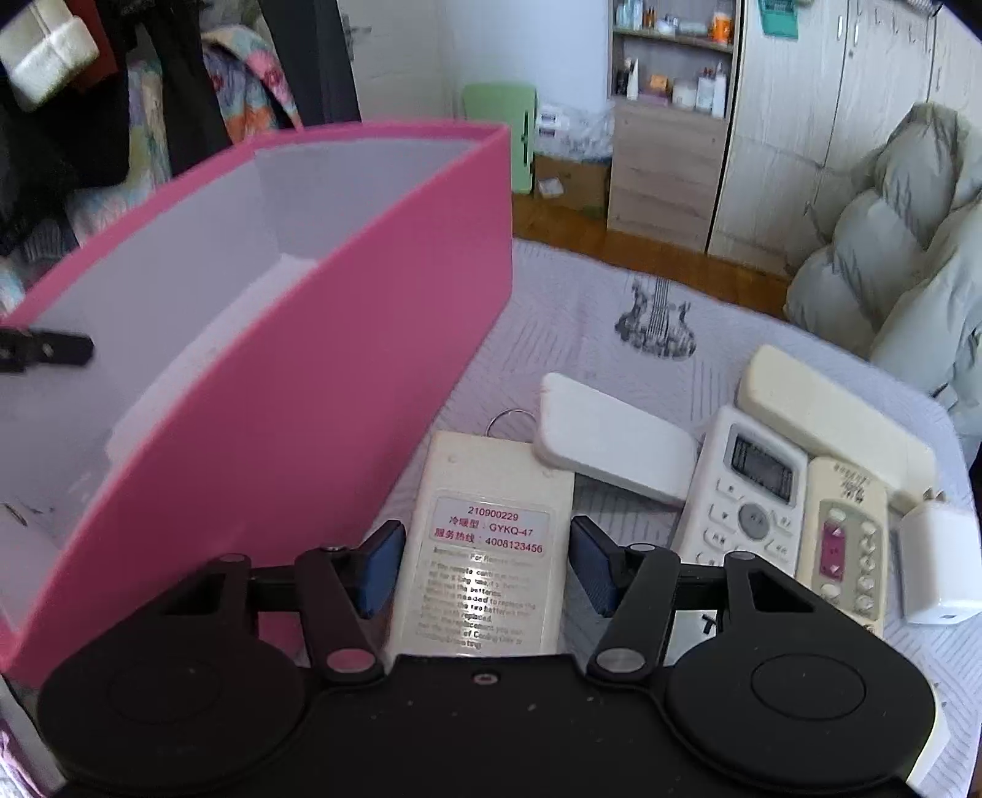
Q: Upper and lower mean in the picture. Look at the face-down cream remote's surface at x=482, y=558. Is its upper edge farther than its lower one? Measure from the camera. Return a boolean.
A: True
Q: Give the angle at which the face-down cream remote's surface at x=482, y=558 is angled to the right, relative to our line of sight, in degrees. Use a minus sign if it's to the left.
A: 1
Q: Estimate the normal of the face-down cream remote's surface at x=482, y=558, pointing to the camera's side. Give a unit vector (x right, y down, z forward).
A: x=0.03, y=-0.60, z=-0.80
